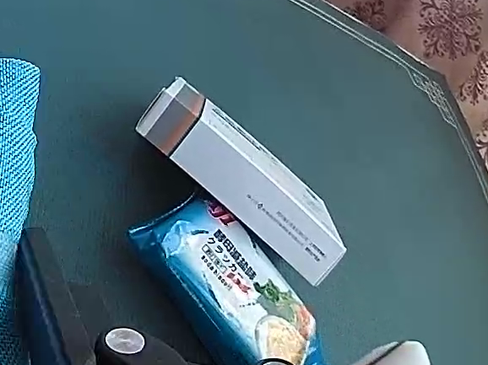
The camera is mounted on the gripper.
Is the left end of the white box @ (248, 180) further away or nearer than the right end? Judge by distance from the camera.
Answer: Nearer.
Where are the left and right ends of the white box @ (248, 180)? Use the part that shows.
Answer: (155, 98) and (335, 265)
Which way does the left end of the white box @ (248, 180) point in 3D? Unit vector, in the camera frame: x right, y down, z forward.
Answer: x=-0.74, y=-0.65, z=-0.16
